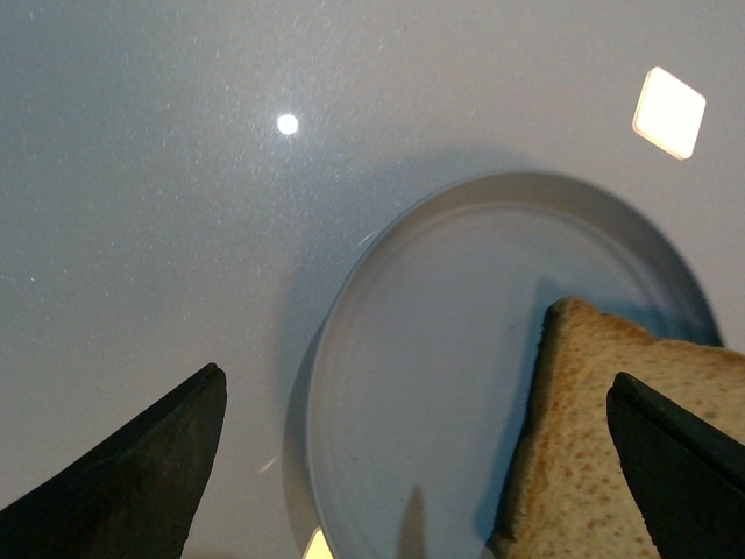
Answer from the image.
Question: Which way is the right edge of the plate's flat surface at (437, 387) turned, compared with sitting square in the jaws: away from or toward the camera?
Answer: away

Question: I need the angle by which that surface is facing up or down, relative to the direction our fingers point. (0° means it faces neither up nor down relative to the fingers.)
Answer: 36° up

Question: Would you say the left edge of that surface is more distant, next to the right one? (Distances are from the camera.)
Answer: no

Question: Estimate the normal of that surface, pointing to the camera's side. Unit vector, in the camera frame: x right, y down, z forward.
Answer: [0.30, -0.11, -0.95]

